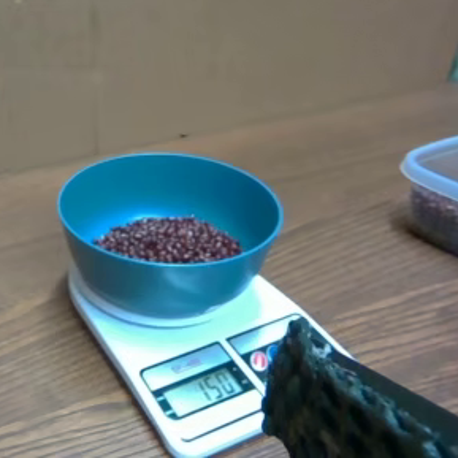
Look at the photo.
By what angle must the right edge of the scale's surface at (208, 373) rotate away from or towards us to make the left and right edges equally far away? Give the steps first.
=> Normal (right, down, forward): (0.17, -0.78, -0.60)
Result: turn it towards us by 12°
